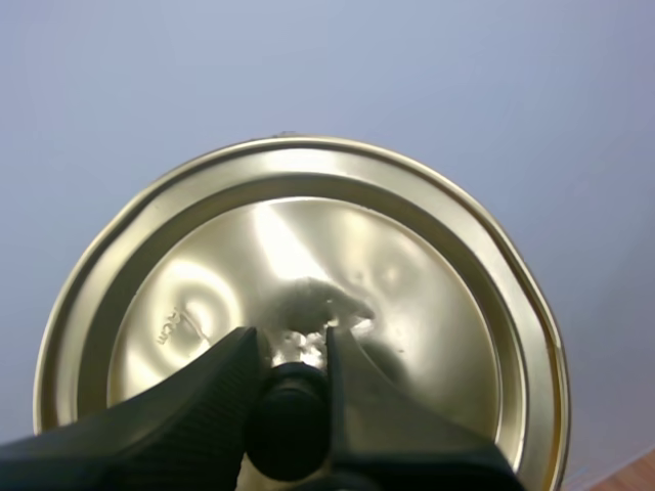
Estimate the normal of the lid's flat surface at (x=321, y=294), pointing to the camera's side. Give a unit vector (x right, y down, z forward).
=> [-0.03, 0.01, -1.00]
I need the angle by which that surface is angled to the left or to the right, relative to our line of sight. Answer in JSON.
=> {"direction": "left", "degrees": 2}
